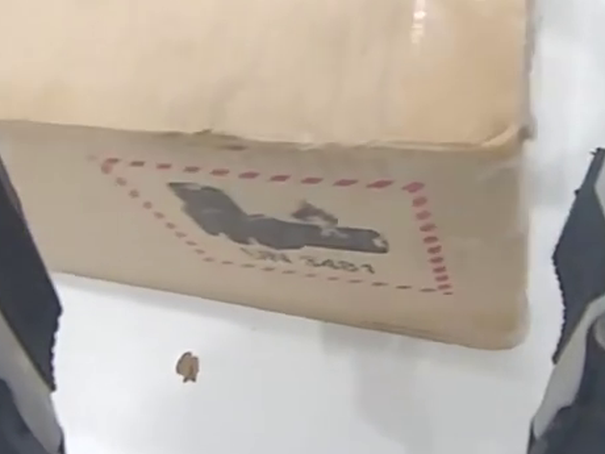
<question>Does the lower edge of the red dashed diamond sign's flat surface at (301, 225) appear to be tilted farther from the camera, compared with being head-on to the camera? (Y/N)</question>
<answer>Y</answer>
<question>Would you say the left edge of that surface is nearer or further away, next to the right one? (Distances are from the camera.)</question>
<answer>further away</answer>
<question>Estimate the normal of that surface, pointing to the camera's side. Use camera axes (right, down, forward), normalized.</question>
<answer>x=-0.22, y=0.91, z=-0.35</answer>
